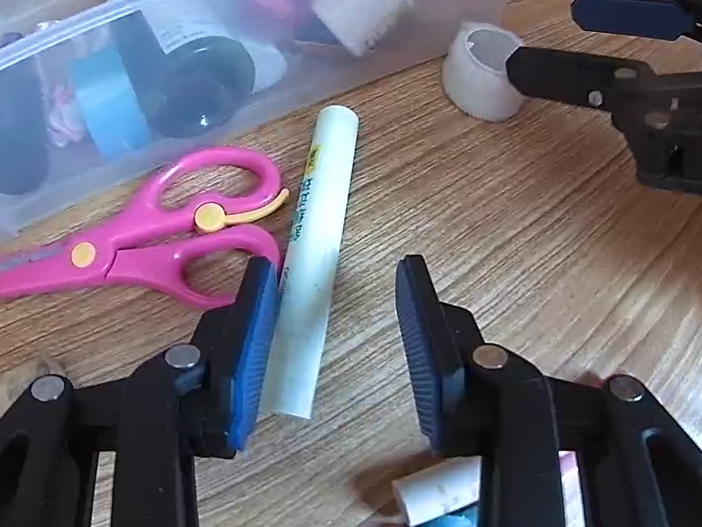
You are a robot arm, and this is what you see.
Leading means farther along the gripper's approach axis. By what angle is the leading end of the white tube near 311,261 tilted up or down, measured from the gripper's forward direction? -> Up by 39°.
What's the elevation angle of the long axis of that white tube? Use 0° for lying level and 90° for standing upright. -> 1°.
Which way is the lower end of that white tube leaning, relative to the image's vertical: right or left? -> Left.
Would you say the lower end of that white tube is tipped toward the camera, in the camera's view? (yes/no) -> Yes.
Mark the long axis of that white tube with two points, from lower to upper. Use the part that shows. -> 283,414 and 340,106
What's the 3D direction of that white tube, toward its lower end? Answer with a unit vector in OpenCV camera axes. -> x=-0.13, y=0.92, z=-0.37
